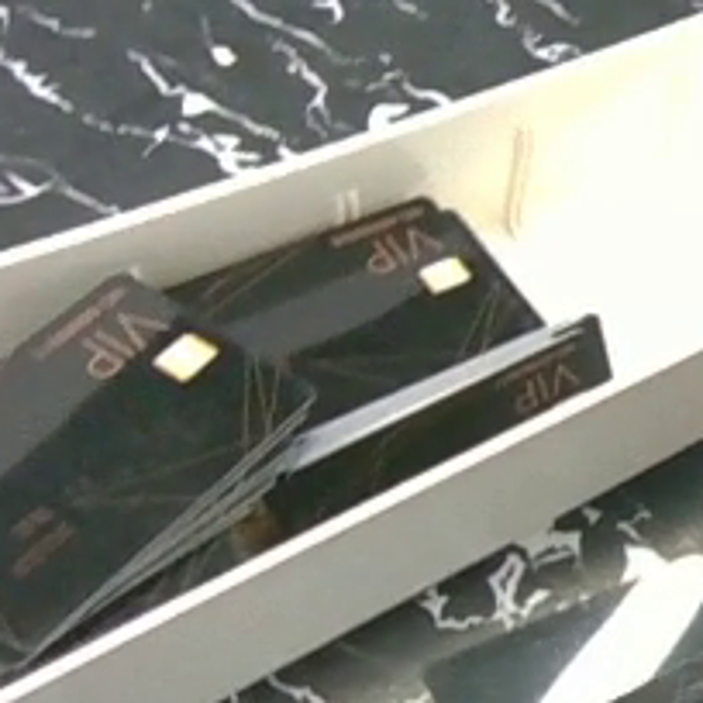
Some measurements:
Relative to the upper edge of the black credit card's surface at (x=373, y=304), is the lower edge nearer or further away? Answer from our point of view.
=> nearer
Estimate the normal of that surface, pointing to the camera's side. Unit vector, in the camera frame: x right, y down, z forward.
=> (0.01, -0.50, -0.87)
